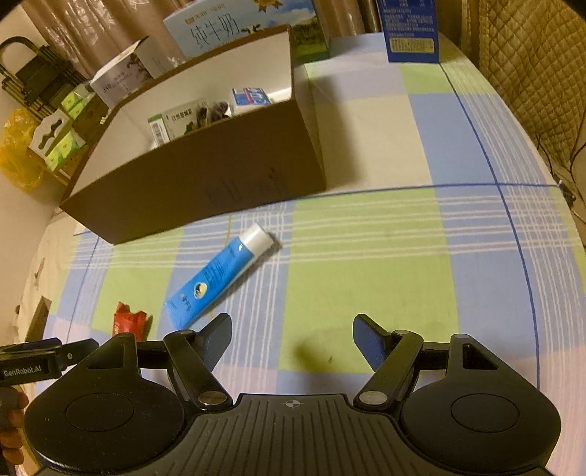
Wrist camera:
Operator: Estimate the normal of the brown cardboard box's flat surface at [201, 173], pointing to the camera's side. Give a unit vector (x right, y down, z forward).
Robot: x=0.03, y=0.86, z=-0.50
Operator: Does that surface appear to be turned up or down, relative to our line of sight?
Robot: Down
